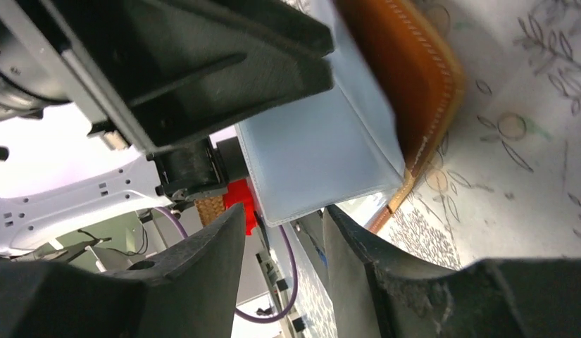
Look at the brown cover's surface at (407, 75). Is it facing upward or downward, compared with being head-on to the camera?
Downward

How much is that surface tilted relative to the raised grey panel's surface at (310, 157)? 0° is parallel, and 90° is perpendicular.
75°

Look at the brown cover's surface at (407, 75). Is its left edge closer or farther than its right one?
Farther

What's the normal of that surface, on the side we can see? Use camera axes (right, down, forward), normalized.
x=-0.92, y=0.32, z=-0.21

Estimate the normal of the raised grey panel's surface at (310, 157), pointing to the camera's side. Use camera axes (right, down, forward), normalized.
x=-0.11, y=-0.12, z=-0.99

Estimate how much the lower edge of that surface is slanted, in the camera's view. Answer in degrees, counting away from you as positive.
-9

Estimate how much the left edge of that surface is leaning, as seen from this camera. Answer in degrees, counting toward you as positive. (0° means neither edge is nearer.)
-2

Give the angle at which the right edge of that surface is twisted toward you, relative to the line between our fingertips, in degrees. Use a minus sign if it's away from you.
6

